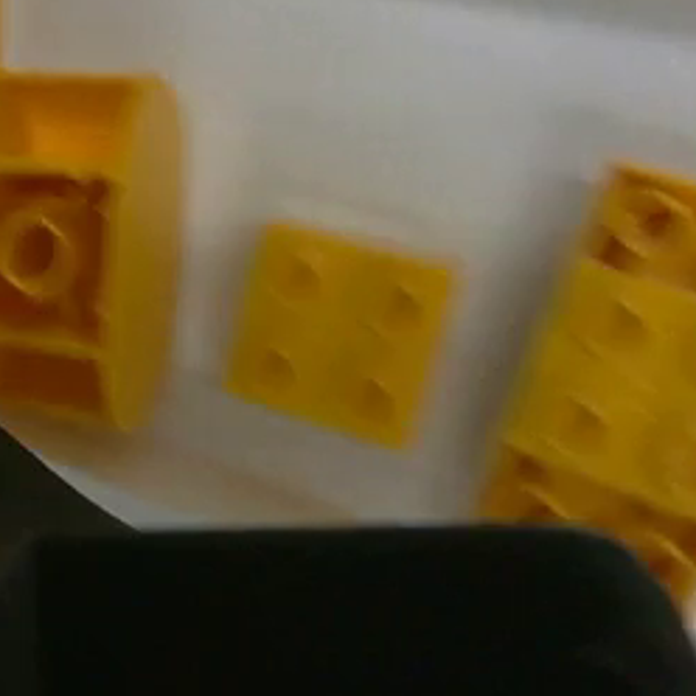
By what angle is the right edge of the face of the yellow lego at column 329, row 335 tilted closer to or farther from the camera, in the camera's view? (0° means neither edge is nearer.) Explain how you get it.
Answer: Normal (right, down, forward): x=-0.11, y=0.14, z=-0.98
Result: Closer by 7°.
